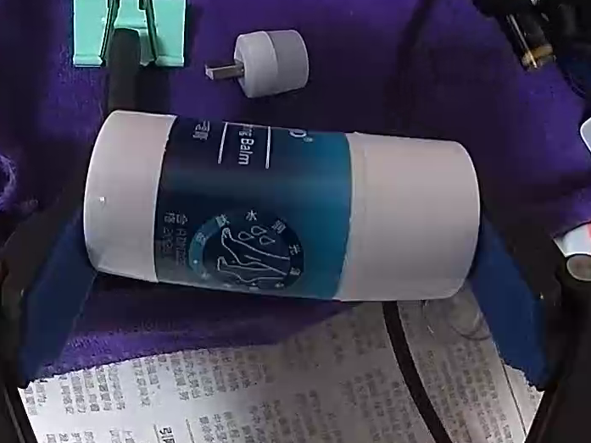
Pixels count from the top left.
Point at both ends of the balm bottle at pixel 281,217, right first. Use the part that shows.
480,228 and 84,188
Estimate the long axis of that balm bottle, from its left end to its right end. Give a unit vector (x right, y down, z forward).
[0.99, 0.10, 0.11]
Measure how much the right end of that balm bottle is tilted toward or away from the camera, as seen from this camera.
Away from the camera by 5°
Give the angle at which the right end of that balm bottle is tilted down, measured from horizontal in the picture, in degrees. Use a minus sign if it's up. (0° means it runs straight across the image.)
6
